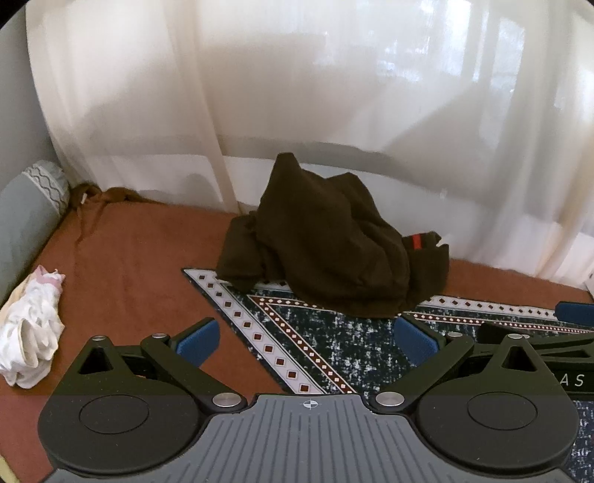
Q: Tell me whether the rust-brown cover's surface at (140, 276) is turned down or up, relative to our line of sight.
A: up
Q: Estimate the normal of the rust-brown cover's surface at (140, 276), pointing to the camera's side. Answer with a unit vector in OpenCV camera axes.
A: x=0.02, y=-0.75, z=-0.66
